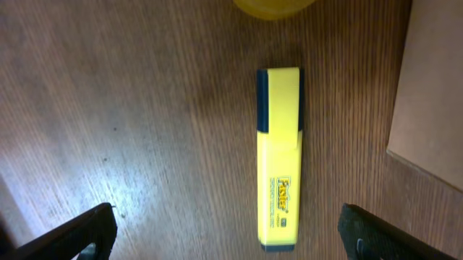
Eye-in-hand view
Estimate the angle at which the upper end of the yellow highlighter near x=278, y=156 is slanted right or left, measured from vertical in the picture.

Right by 2 degrees.

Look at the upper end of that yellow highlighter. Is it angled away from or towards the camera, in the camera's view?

Towards the camera.

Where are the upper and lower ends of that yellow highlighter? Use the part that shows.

x=281, y=68 and x=275, y=252

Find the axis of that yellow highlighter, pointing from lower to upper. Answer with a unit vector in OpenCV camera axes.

[-0.04, -0.94, -0.35]

